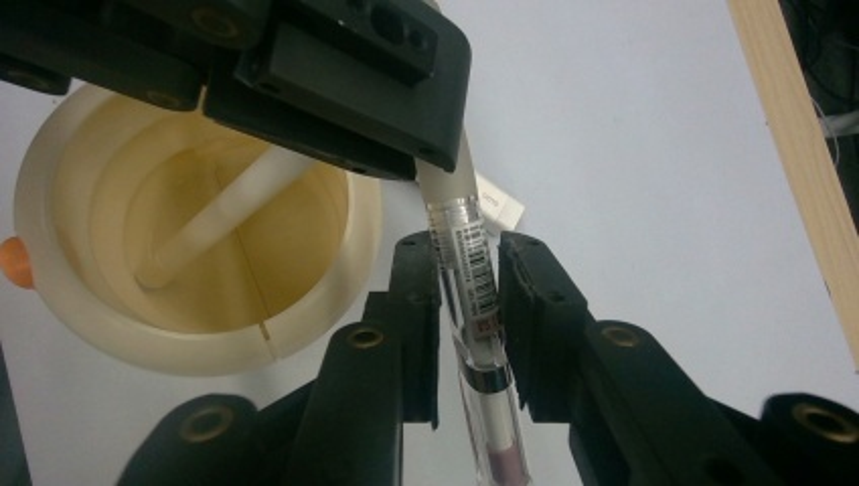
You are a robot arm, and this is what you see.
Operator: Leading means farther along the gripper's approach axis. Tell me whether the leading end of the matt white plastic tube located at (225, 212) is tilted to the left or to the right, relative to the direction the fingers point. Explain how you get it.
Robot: Ends: left (140, 284); right (302, 148)
Axis, right to left (right, down, forward): (-0.75, 0.37, 0.55)
Fingers: (-0.01, -0.31, 0.95)
Result: left
